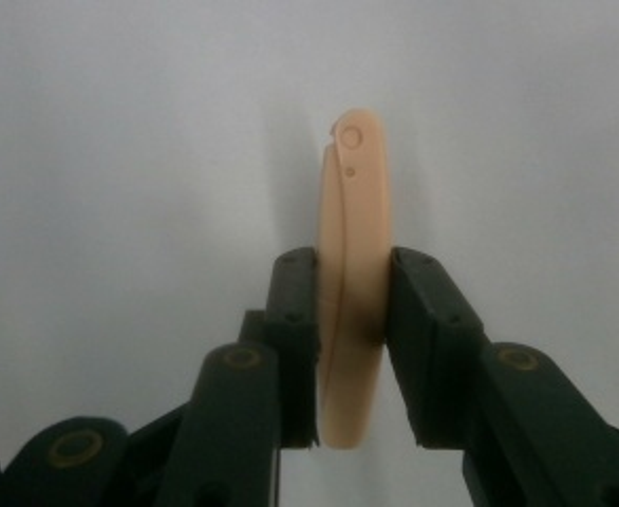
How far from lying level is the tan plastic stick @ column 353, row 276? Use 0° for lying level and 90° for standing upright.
10 degrees
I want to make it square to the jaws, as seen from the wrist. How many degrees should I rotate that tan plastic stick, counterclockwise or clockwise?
turn it counterclockwise by 1 degree
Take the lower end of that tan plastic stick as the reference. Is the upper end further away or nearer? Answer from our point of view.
nearer
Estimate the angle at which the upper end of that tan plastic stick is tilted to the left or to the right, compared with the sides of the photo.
to the right by 2 degrees
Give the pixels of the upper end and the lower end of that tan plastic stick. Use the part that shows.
column 359, row 110 and column 347, row 448
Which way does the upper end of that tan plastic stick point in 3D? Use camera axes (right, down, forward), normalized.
[0.02, -0.99, -0.15]
